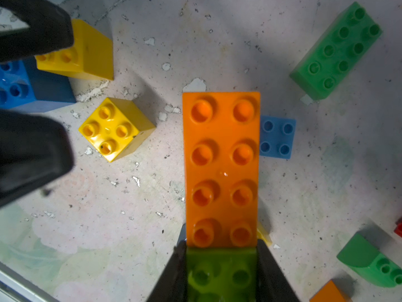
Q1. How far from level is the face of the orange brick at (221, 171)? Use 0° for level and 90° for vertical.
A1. 1°.

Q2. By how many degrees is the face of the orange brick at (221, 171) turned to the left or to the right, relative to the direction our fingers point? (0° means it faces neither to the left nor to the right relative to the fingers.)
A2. 1° right.

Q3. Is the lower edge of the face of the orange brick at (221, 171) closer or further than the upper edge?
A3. Further.

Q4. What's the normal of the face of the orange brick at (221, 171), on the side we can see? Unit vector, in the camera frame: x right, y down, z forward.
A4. x=-0.07, y=0.18, z=-0.98

